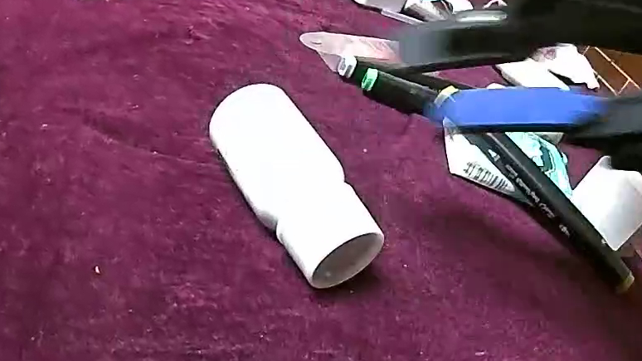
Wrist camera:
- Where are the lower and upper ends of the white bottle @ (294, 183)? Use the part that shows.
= (355, 275) and (235, 90)
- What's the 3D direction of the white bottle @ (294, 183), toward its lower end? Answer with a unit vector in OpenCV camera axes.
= (0.49, 0.72, -0.50)
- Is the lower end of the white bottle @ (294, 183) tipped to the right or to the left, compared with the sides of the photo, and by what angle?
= Right by 33 degrees
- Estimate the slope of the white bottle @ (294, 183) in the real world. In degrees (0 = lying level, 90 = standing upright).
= 6 degrees
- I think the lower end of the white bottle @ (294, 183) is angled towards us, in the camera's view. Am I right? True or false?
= True
